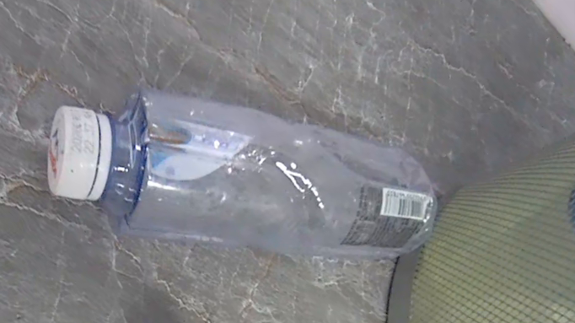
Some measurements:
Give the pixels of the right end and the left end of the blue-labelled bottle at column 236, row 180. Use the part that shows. column 436, row 211 and column 49, row 150
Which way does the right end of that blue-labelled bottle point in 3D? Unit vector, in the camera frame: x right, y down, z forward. x=0.85, y=0.16, z=0.51
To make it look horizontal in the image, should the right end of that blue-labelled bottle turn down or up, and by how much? Turn it up by 9°.
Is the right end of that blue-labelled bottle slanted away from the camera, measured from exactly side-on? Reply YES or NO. YES
